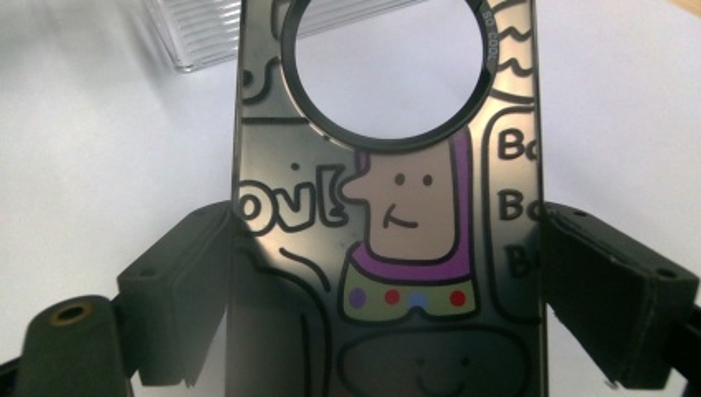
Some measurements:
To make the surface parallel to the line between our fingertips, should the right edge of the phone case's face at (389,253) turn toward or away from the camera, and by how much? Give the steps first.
Normal (right, down, forward): x=-0.05, y=-0.07, z=-1.00
Line between the fingertips: x=1.00, y=0.01, z=0.01
Result: Turn it 3° away from the camera.

